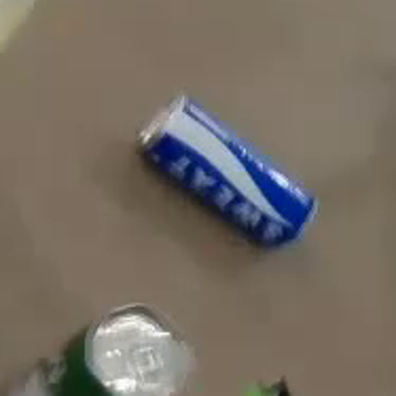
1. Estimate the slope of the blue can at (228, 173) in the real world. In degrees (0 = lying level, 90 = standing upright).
1 degree.
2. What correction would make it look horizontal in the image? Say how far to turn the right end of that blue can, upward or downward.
Turn it 39 degrees up.
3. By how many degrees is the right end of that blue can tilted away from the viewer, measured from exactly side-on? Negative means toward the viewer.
21
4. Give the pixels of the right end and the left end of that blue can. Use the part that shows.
(302, 231) and (155, 114)
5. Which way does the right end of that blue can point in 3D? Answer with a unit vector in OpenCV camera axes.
x=0.75, y=0.56, z=0.34
